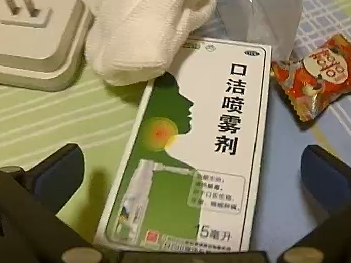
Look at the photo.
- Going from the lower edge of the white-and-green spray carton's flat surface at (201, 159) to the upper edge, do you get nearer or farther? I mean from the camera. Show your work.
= Normal (right, down, forward): [-0.05, -0.52, -0.85]
Result: Farther.
